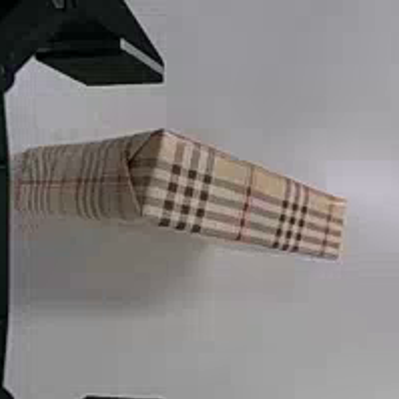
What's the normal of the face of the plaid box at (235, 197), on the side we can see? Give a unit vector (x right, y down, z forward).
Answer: x=0.60, y=0.03, z=-0.80
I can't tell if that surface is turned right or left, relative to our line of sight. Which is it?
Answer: Right
